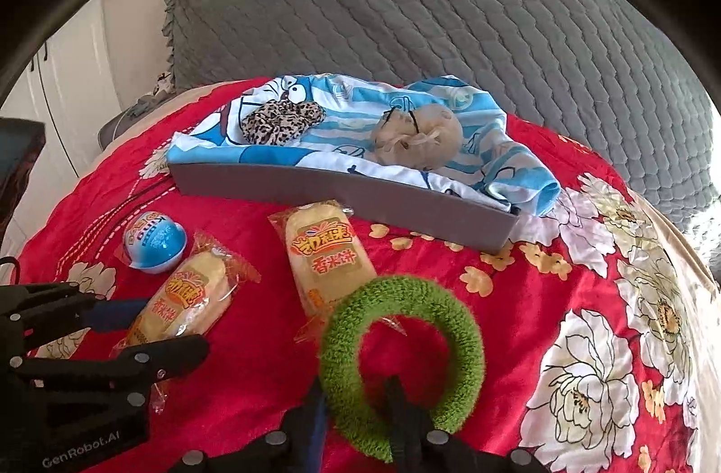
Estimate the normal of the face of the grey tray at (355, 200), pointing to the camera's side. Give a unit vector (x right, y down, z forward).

(-0.30, 0.68, -0.67)

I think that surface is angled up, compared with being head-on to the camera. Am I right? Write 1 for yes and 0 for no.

0

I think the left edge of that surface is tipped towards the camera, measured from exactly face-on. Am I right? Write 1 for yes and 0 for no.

0

